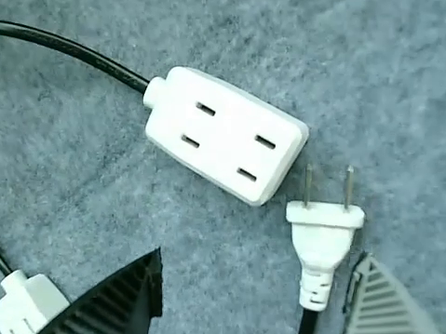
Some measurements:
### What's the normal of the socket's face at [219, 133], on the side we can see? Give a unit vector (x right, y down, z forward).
(-0.31, 0.11, -0.94)

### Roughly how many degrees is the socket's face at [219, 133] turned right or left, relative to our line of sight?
left by 19 degrees

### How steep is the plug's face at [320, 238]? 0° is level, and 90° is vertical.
15 degrees

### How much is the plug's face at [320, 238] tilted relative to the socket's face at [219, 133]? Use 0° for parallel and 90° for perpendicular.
11 degrees

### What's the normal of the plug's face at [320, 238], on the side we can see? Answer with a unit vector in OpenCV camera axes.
(-0.29, -0.07, -0.96)

